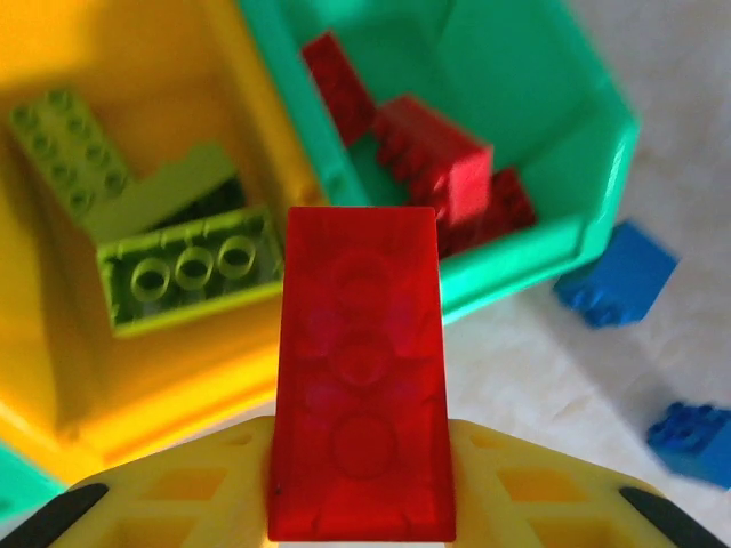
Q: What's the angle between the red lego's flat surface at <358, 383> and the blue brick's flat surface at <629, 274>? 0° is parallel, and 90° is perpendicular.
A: 10 degrees.
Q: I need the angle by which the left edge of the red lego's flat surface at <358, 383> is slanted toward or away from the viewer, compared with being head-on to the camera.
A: Toward the viewer by 1 degree.
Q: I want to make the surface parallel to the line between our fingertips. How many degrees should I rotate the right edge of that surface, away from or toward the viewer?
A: Turn it toward the viewer by 1 degree.
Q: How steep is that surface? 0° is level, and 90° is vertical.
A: 11 degrees.
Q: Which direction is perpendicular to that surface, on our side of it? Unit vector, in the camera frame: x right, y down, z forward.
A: [0.04, -0.35, -0.94]
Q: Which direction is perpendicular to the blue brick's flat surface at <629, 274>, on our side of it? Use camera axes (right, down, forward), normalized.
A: [0.13, -0.20, -0.97]
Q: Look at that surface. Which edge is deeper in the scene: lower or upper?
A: The upper edge.
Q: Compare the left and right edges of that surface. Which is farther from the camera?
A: The right edge.
